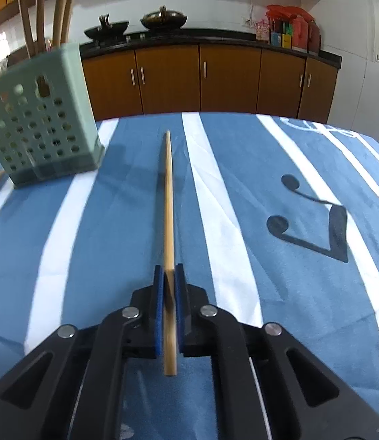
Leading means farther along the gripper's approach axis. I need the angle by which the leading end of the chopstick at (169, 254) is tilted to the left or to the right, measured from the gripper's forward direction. 0 degrees.
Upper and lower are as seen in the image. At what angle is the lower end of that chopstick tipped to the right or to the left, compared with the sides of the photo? 1 degree to the right.
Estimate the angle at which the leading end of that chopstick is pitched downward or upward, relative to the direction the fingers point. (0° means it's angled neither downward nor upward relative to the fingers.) 35 degrees upward.
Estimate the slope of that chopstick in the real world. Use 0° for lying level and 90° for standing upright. 0 degrees.
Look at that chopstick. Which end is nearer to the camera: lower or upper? The lower end.
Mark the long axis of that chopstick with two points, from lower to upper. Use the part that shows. (170, 375) and (168, 130)
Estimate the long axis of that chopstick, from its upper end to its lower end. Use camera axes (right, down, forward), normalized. x=0.07, y=0.76, z=-0.64
